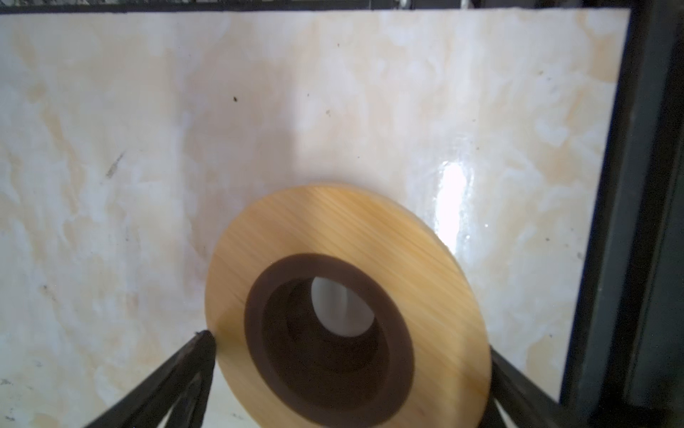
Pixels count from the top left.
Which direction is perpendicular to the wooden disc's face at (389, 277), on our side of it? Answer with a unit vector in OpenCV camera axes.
[-0.17, 0.17, -0.97]
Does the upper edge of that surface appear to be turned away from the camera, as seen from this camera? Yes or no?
no
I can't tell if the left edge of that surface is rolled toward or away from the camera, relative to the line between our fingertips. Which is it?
away
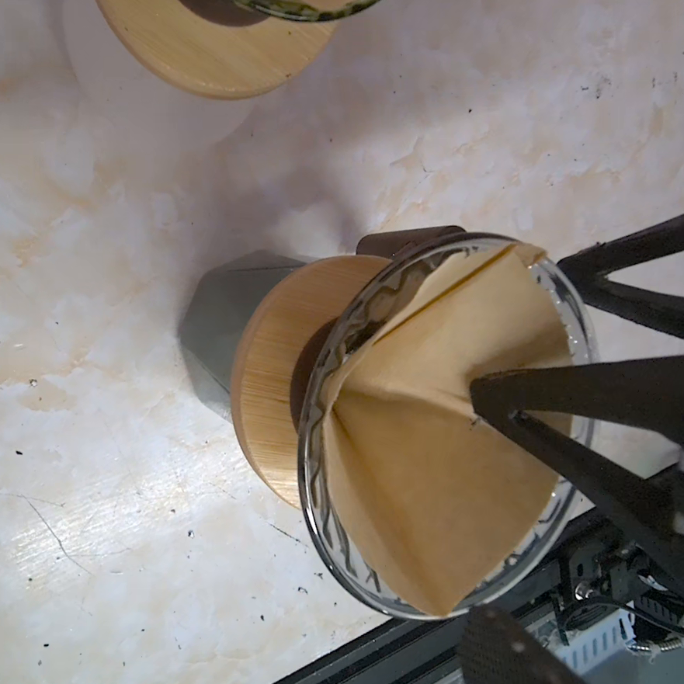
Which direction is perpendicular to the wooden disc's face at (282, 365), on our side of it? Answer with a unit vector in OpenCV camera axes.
[0.50, 0.08, -0.86]
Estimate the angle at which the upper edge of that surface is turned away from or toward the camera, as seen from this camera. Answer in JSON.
{"direction": "toward", "degrees": 7}
